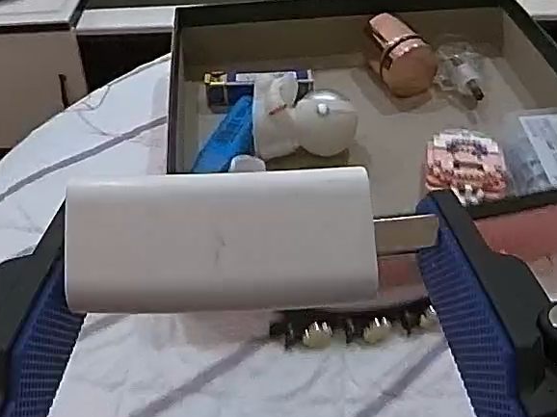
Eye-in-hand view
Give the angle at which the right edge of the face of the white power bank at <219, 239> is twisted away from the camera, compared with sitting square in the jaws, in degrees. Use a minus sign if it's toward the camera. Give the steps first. Normal (right, down, forward): x=0.13, y=-0.32, z=-0.94
Line between the fingertips: x=1.00, y=0.00, z=0.05
Result: 5
